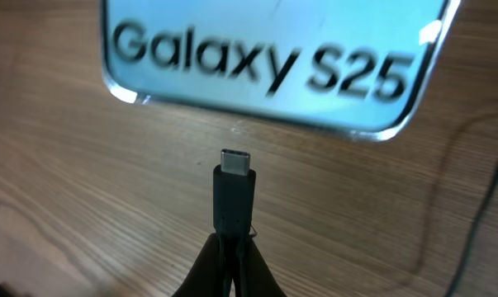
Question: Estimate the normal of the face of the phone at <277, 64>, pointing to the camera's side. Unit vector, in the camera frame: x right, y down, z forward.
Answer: [-0.14, 0.30, -0.94]

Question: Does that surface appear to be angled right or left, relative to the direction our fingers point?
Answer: Left

